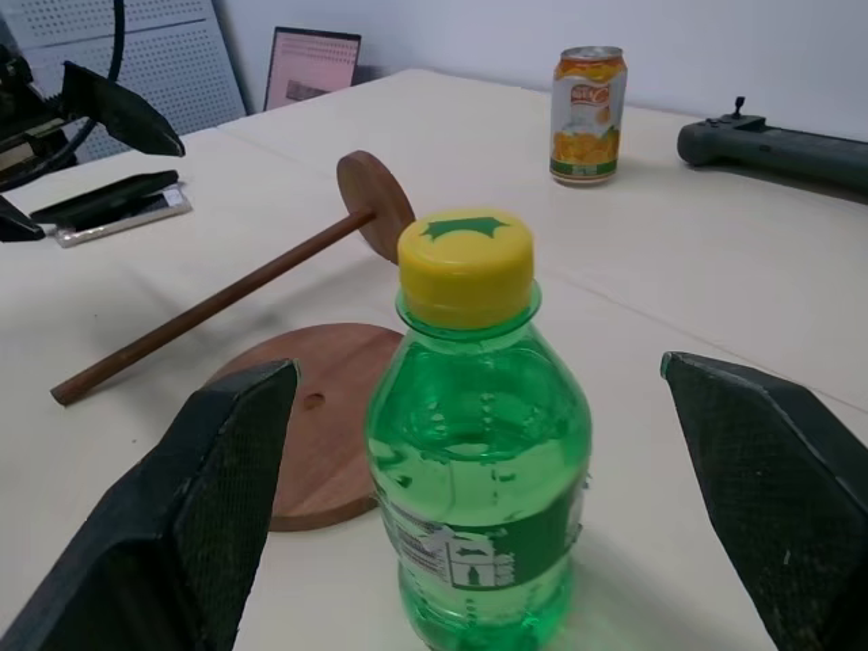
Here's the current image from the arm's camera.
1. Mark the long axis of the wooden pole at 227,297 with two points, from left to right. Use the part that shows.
56,399 and 373,210
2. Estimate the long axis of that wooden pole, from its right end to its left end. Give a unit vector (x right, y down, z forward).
x=-0.77, y=0.55, z=-0.34
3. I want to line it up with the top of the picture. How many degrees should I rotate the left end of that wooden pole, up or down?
turn it 31° up
